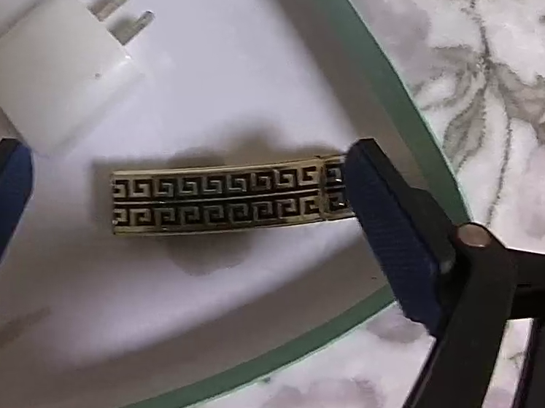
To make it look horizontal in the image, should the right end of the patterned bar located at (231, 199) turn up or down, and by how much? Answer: Turn it 5° down.
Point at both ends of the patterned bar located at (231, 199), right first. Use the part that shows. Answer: (350, 185) and (112, 206)
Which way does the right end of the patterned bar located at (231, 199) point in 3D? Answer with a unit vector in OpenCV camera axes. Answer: [0.99, -0.10, 0.12]
